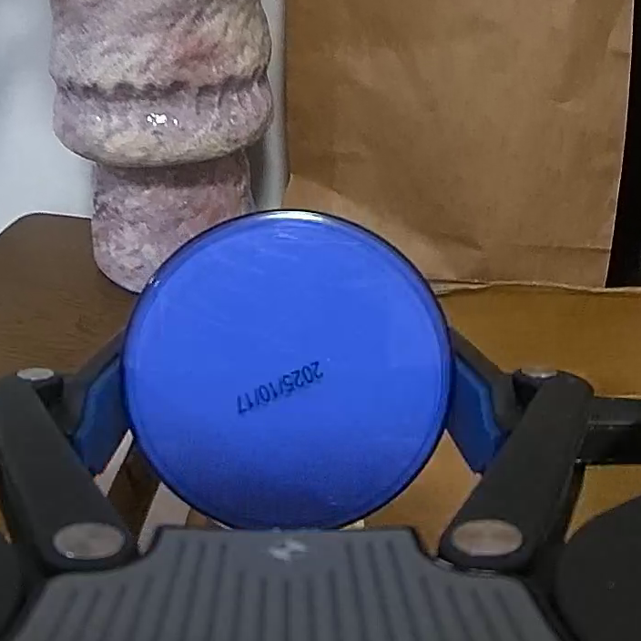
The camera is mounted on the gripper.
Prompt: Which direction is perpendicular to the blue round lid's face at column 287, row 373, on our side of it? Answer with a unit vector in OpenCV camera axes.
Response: [0.04, 0.06, -1.00]

